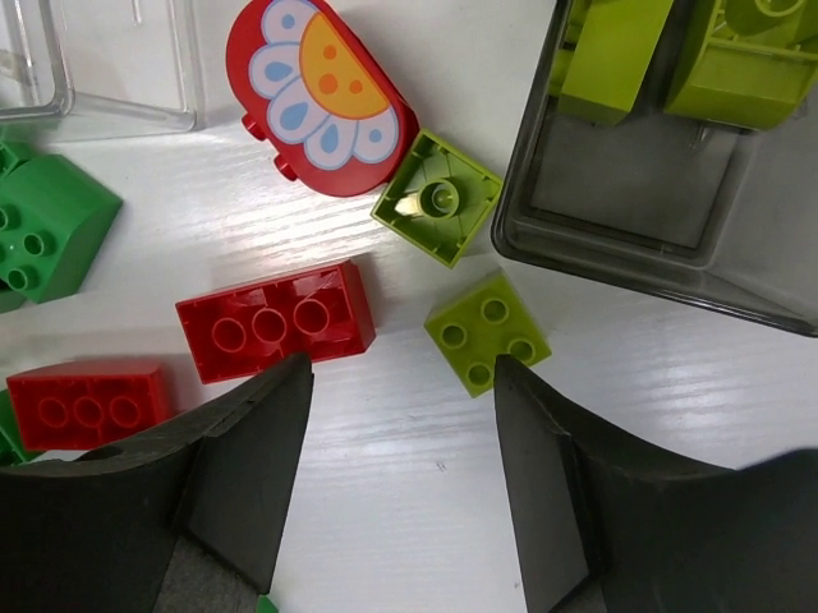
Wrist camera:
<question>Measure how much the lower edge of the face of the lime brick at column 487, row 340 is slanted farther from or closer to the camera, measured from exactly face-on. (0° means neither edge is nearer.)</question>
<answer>Farther from the camera by 12°.</answer>
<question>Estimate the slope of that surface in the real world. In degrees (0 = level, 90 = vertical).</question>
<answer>5°.</answer>
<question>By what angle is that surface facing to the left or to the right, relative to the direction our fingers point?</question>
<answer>To the left by 9°.</answer>
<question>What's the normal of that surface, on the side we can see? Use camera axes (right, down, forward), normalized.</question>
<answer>[-0.15, 0.14, -0.98]</answer>
